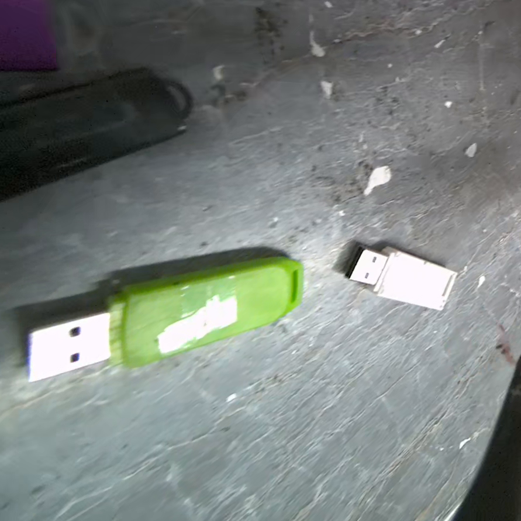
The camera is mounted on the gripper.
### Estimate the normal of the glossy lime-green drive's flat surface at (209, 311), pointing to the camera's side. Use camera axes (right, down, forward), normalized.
(0.36, 0.28, -0.89)

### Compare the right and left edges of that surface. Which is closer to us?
left

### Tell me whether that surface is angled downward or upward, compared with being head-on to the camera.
down

